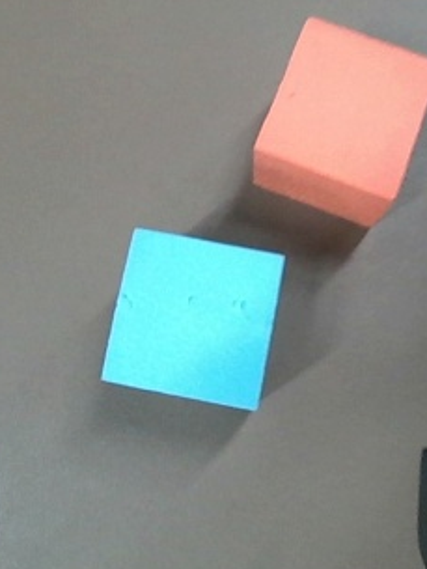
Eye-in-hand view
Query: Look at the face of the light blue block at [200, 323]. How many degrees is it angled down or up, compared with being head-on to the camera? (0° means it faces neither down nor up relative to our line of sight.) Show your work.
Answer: Normal (right, down, forward): x=-0.07, y=-0.13, z=-0.99
Result: up by 5°
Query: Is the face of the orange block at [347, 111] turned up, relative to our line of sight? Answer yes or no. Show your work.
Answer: Normal (right, down, forward): x=-0.06, y=-0.12, z=-0.99
Result: yes
